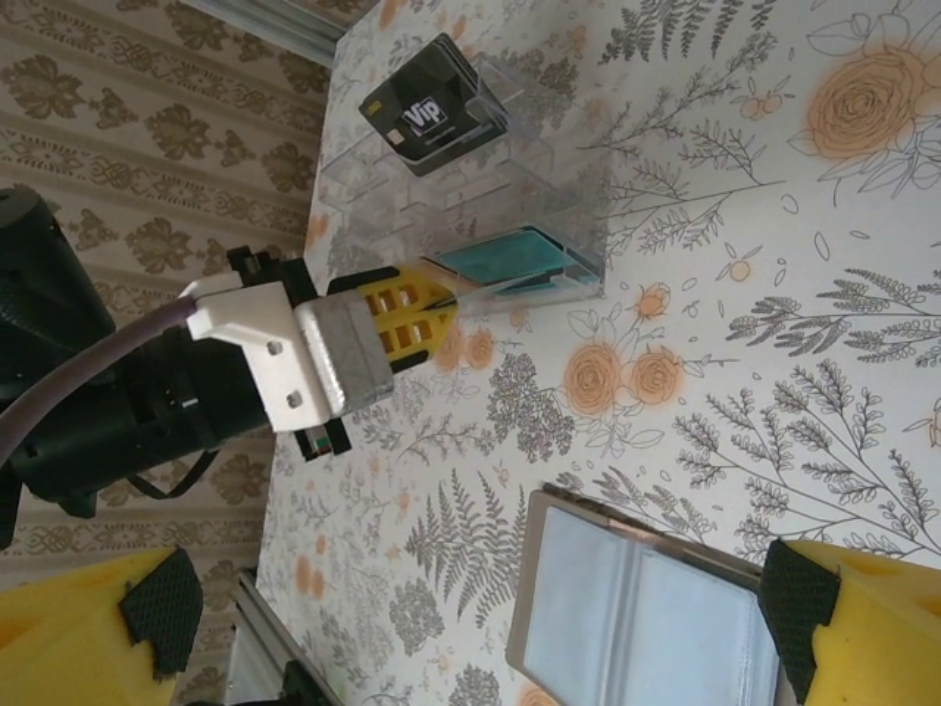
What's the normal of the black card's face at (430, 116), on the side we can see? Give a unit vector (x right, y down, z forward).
x=-0.43, y=0.80, z=-0.41
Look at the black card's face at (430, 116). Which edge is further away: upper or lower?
the lower edge
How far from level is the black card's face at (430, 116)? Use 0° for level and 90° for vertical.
61°
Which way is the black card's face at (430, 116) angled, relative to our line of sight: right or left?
left
